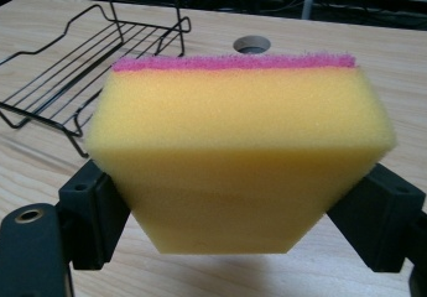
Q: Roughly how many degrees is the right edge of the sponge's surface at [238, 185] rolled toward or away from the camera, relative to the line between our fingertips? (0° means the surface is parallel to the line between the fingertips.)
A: toward by 1°
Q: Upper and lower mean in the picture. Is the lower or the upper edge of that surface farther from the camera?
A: lower
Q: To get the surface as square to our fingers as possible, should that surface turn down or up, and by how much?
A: turn it up by 38°
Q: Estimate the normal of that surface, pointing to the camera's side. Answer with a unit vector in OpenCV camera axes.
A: [-0.01, 0.83, -0.56]
